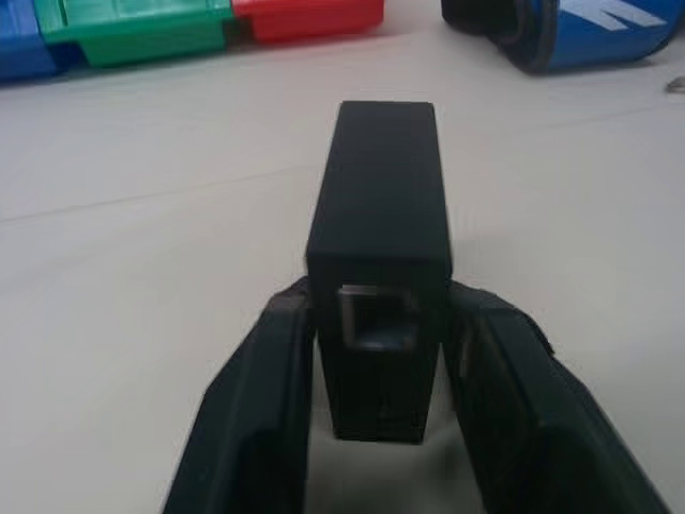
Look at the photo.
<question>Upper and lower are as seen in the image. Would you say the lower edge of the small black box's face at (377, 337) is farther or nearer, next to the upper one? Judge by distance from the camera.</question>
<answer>Farther</answer>
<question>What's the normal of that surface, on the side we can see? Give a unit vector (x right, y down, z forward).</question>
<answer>[-0.14, 0.54, -0.83]</answer>
